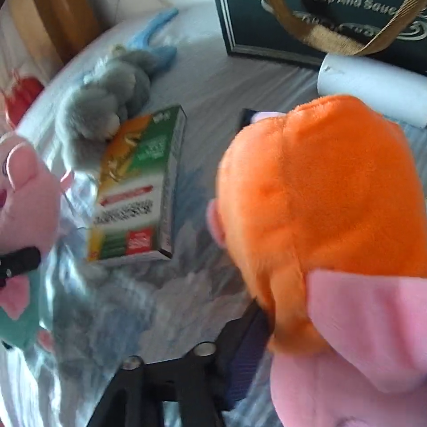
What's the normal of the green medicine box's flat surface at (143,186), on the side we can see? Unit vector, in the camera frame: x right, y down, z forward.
[-0.37, -0.40, -0.84]
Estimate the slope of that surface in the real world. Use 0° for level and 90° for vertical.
0°
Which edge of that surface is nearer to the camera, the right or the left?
right
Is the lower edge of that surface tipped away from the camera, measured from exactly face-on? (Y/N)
N
